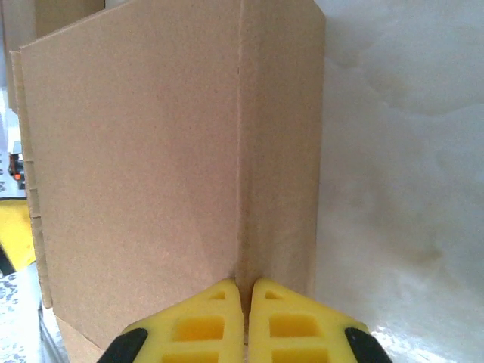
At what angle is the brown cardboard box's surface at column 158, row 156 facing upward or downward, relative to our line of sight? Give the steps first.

Normal (right, down, forward): (-0.57, 0.14, -0.81)
Result: 7° down

